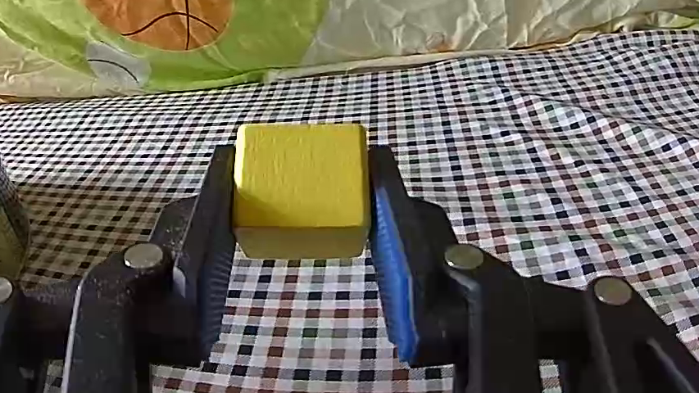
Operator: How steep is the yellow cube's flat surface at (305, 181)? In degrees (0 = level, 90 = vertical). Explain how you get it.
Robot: Normal (right, down, forward): [0.08, -0.27, -0.96]
Up: [-0.10, -0.80, -0.59]
Result: 40 degrees.
